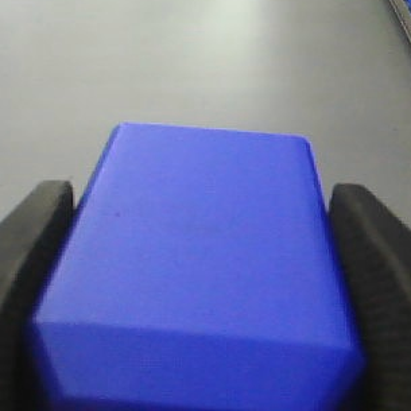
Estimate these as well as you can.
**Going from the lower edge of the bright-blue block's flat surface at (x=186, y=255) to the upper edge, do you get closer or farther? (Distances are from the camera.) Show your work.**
Normal (right, down, forward): (0.02, -0.81, -0.59)
Result: Farther

